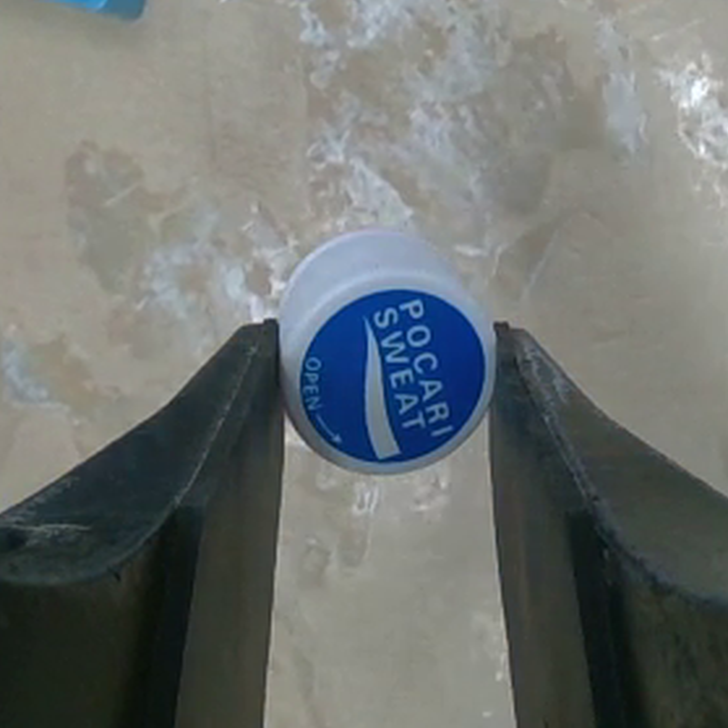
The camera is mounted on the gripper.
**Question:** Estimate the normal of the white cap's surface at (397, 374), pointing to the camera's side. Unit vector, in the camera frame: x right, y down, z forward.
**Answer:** (0.16, 0.37, -0.92)

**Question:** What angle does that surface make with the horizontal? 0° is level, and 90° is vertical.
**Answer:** 25°

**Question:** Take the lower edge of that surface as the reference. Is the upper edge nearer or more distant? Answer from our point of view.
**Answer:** Nearer

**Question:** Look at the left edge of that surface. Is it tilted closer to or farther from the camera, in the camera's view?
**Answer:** Closer to the camera

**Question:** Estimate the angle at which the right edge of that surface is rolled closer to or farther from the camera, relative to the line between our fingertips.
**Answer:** Farther from the camera by 11°

